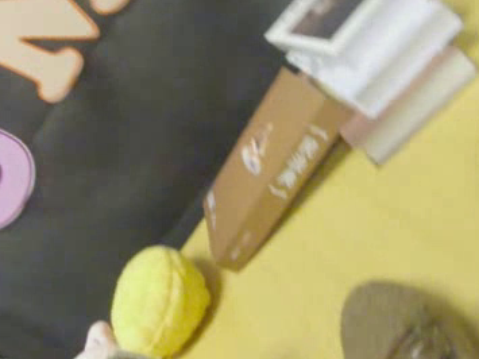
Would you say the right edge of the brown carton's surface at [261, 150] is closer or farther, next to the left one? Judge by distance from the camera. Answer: Closer.
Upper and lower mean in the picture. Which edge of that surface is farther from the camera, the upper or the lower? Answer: The upper edge.
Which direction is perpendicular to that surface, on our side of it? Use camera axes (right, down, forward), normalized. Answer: (-0.87, -0.36, -0.34)
